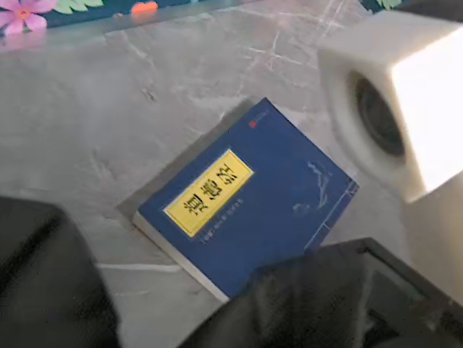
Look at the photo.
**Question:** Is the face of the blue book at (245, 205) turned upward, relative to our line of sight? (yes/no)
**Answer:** yes

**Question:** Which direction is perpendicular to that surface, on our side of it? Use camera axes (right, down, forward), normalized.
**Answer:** [0.34, -0.54, -0.77]

